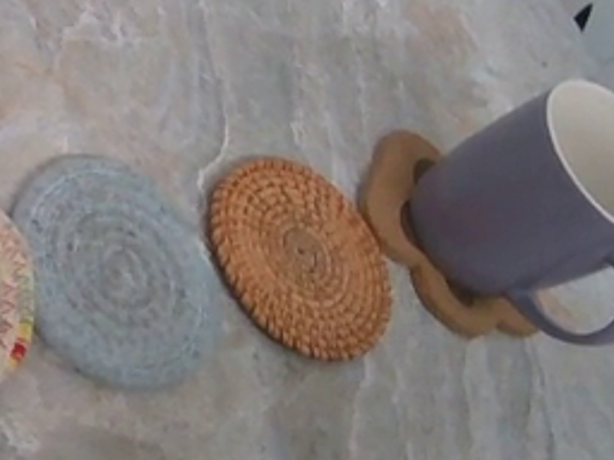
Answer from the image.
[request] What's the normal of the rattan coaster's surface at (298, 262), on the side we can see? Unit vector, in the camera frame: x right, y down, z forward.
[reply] (0.66, -0.42, -0.62)
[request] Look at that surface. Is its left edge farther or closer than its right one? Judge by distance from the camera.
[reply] Closer.
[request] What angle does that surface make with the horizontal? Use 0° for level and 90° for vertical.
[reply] 1 deg.
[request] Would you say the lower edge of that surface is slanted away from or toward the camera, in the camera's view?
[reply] Toward the camera.
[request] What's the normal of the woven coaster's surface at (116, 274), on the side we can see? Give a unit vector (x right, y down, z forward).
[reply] (0.65, -0.42, -0.63)
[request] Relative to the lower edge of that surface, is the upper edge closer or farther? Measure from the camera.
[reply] Farther.
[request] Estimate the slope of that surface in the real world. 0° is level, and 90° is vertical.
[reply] 0 deg.
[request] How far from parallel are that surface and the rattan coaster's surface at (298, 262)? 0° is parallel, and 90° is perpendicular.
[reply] 1 deg.
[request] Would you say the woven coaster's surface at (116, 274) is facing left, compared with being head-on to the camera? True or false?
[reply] False.
